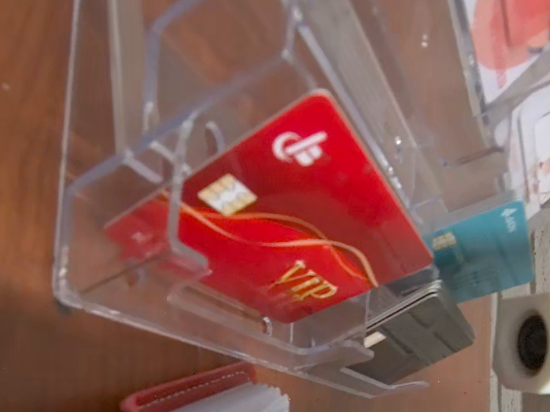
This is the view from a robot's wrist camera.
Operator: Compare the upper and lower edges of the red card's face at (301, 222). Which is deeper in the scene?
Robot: the lower edge
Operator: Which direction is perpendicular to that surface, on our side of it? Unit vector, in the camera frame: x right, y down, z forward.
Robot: (0.20, 0.82, -0.54)
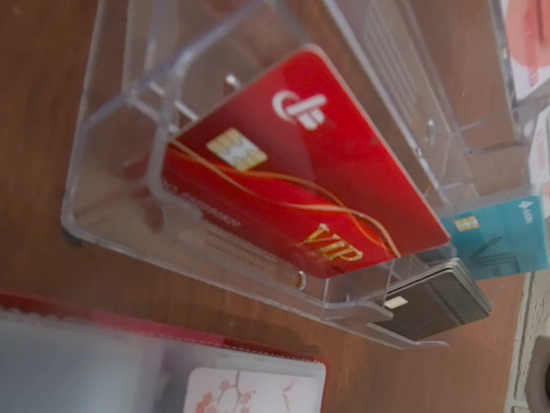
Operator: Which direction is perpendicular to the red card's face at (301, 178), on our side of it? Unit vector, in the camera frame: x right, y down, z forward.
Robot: (0.01, 0.86, -0.51)
